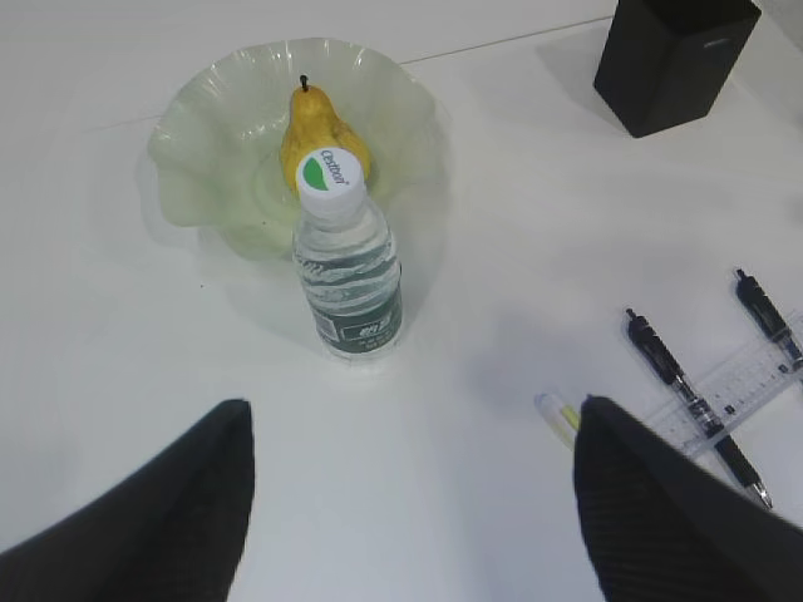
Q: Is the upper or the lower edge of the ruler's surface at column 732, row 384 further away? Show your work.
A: Normal (right, down, forward): [-0.14, -0.58, -0.80]
Result: upper
